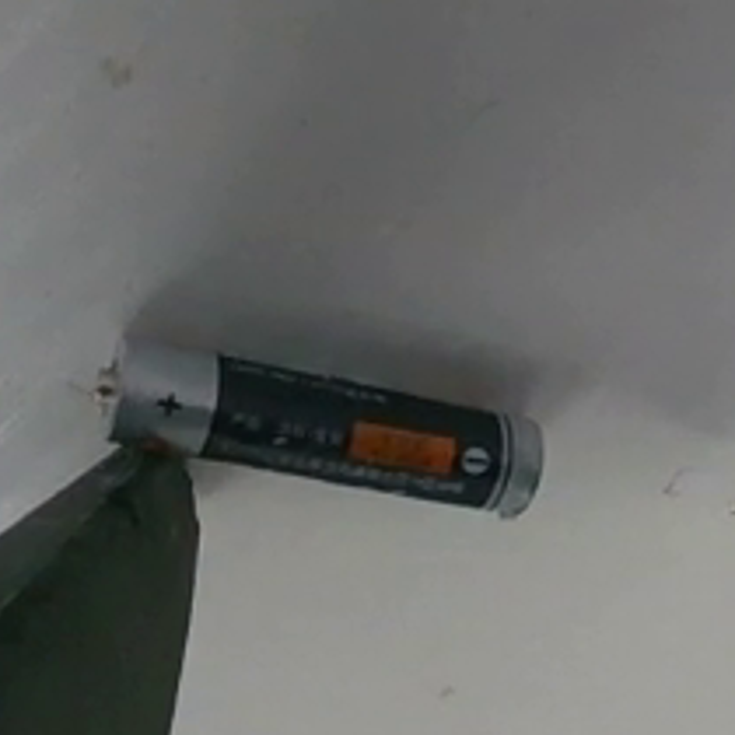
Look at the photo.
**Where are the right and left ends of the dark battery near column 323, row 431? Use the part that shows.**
column 539, row 476 and column 103, row 383

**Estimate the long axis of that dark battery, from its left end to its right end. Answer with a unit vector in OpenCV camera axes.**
[0.95, 0.22, 0.24]

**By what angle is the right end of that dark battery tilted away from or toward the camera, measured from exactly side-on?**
away by 13 deg

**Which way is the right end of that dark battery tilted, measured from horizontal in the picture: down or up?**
down

